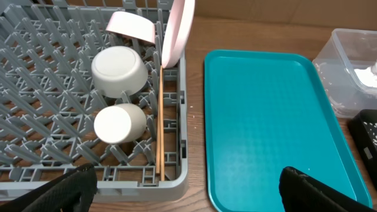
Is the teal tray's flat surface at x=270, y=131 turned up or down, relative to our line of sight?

Up

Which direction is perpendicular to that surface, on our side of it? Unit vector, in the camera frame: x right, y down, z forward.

(0.05, -0.53, -0.85)

